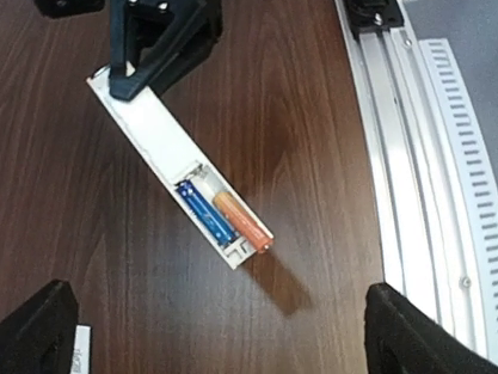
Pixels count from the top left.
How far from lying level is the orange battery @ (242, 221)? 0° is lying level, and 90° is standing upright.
10°
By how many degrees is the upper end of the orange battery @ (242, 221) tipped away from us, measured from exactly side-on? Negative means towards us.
8
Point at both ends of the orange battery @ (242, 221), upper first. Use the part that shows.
(216, 193) and (267, 248)
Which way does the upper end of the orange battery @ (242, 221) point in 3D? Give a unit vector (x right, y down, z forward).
x=-0.68, y=-0.71, z=0.18
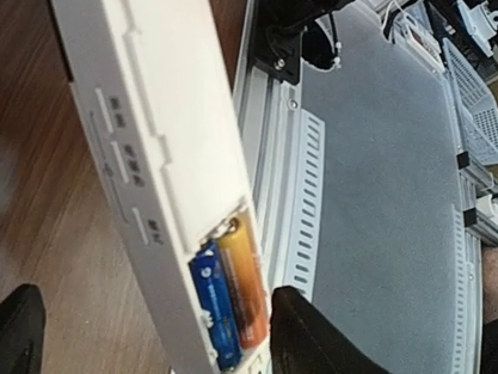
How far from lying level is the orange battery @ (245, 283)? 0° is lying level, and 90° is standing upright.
23°
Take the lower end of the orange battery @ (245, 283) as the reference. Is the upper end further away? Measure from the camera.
No
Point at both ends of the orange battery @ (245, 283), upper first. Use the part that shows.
(230, 219) and (260, 346)
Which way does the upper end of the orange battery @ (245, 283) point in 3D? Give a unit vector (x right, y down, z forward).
x=-0.22, y=-0.89, z=-0.39
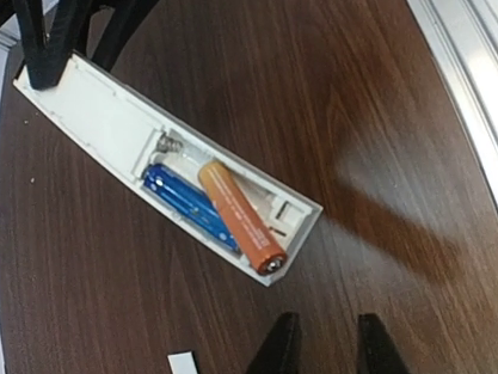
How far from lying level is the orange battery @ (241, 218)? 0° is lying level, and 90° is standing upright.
6°
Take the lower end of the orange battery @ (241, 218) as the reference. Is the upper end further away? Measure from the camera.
Yes
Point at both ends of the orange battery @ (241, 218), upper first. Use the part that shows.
(208, 163) and (275, 271)
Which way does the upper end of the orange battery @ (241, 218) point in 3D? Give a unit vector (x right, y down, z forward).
x=-0.46, y=-0.70, z=0.55
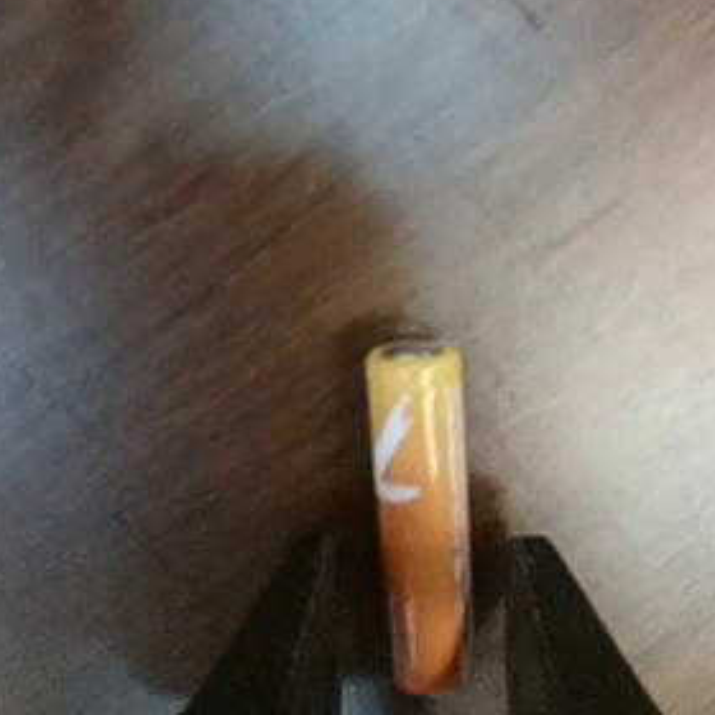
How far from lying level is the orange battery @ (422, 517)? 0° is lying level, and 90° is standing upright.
0°
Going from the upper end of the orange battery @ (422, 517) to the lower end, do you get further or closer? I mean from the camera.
Further
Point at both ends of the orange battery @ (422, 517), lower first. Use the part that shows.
(433, 693) and (411, 342)
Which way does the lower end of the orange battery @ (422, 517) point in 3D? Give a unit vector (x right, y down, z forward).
x=0.06, y=0.97, z=0.23
